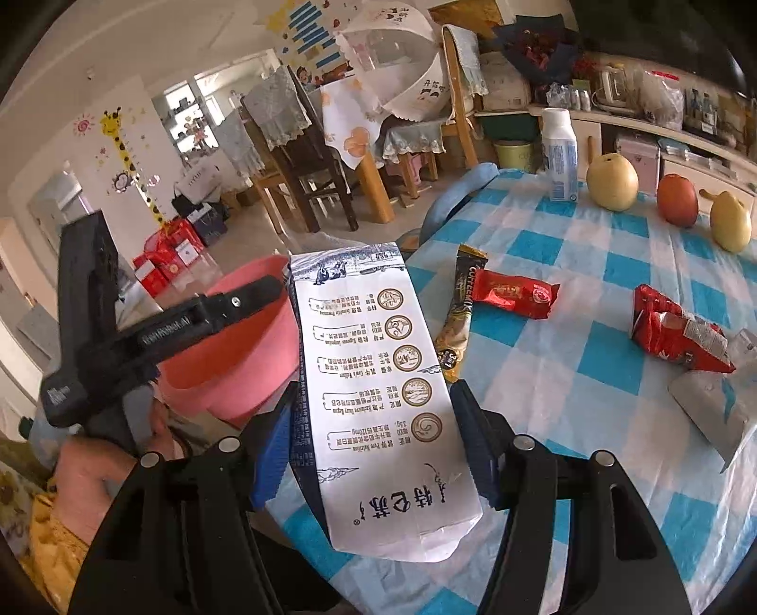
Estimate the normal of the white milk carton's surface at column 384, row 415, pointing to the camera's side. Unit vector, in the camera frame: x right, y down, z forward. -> (0.04, -0.52, -0.85)
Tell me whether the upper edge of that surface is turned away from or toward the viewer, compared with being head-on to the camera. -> Away
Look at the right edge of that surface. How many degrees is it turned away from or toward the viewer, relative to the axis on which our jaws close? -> 2° away
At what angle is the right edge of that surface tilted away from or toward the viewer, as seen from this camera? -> 3° away
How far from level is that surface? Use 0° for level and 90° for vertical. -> 26°
